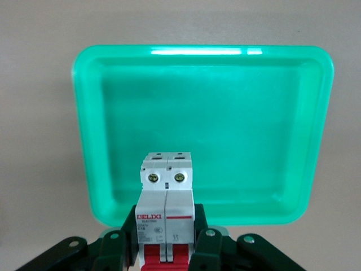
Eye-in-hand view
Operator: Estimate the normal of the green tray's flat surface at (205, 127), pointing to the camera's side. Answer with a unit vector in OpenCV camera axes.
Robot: (0.01, 0.28, -0.96)
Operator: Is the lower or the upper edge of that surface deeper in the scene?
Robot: the lower edge
